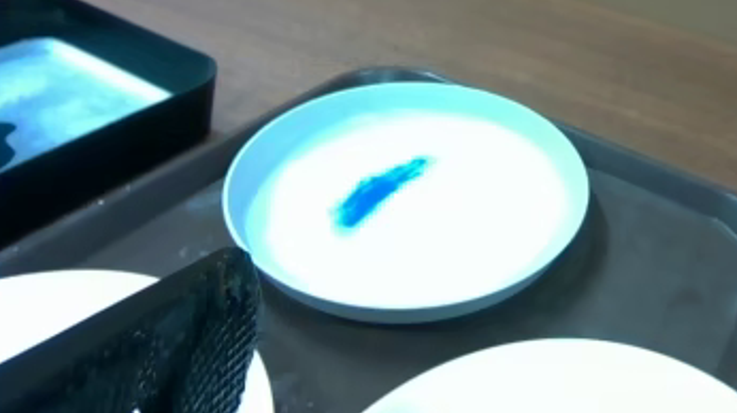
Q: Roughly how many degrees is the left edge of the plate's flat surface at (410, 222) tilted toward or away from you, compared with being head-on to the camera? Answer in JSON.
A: {"direction": "none", "degrees": 0}
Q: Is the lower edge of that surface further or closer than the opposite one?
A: Closer
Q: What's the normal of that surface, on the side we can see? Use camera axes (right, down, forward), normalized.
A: [-0.03, -0.74, -0.67]
